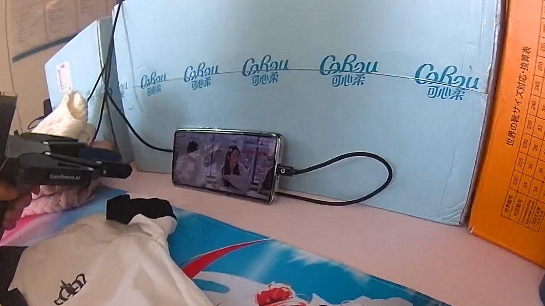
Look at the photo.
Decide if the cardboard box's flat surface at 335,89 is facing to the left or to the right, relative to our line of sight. left
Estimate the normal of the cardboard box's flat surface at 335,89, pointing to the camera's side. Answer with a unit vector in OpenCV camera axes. [-0.51, 0.28, -0.81]
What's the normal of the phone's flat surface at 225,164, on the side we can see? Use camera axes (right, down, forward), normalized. [-0.56, -0.02, -0.83]
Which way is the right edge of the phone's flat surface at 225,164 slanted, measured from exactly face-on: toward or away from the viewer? toward
